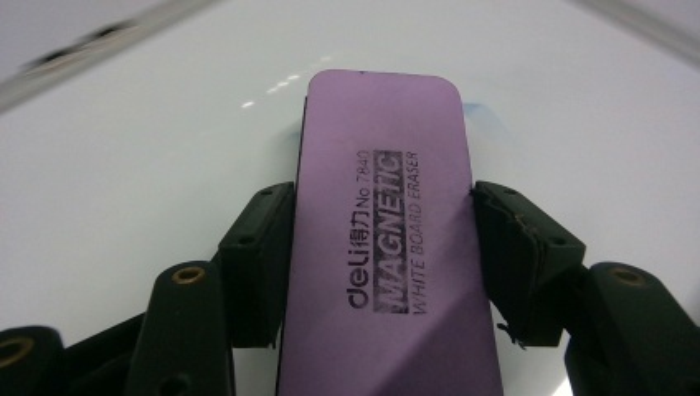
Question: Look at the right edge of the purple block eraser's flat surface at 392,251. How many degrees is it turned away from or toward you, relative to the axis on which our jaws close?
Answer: away by 4 deg

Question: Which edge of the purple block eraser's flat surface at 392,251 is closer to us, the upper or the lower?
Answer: lower

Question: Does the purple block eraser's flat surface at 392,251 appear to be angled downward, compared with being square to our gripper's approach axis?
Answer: no

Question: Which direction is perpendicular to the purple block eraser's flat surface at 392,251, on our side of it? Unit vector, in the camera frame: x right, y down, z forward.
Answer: (0.07, -0.44, -0.90)

